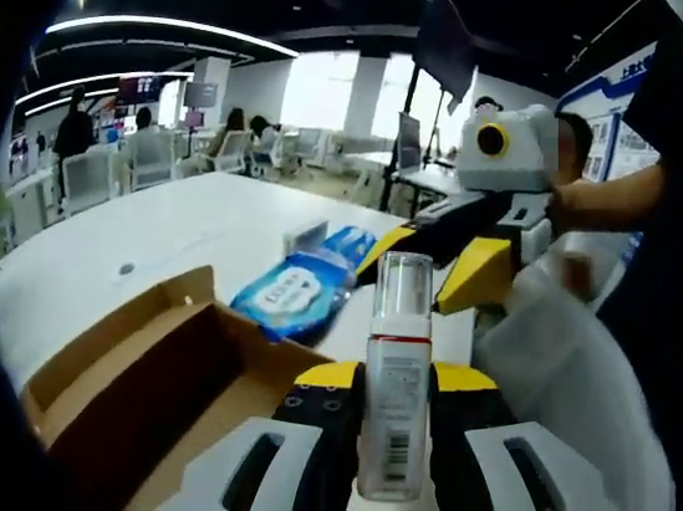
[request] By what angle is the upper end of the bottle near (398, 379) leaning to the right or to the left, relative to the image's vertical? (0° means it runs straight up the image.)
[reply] To the right by 5°.
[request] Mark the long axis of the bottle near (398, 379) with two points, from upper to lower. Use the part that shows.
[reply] (407, 253) and (387, 501)
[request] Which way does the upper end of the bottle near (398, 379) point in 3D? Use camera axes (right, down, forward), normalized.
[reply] x=0.16, y=-0.91, z=0.38
